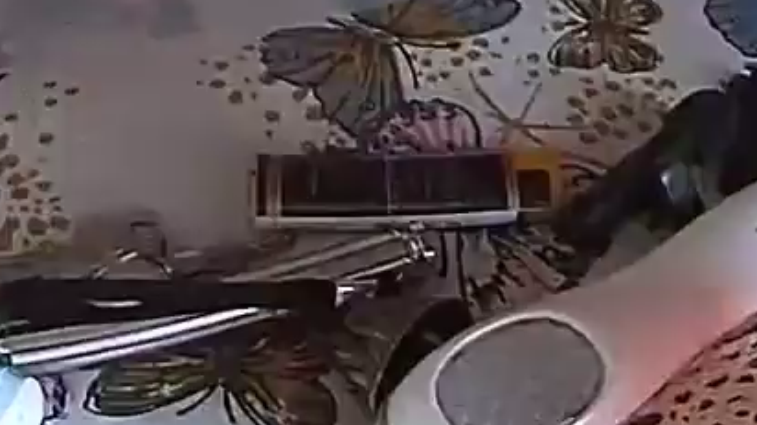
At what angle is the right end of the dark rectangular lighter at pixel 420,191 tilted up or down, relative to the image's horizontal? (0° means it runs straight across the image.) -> up by 1°
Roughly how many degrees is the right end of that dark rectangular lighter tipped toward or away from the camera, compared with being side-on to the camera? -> away from the camera by 8°
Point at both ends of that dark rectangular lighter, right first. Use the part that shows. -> 588,182 and 251,188
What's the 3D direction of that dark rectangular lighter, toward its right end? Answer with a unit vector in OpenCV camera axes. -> (0.99, 0.02, 0.10)
